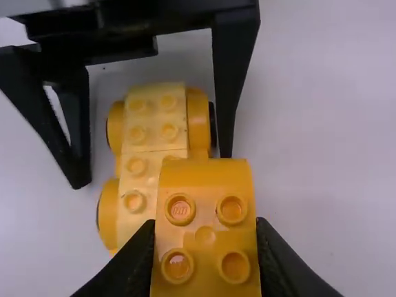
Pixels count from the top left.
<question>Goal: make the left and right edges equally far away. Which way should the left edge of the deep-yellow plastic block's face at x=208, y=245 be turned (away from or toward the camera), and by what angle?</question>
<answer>0 degrees</answer>
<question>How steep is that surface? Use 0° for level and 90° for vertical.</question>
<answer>3 degrees</answer>
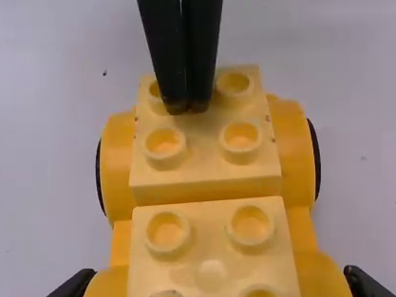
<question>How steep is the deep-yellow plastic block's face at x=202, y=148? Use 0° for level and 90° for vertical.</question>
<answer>6 degrees</answer>
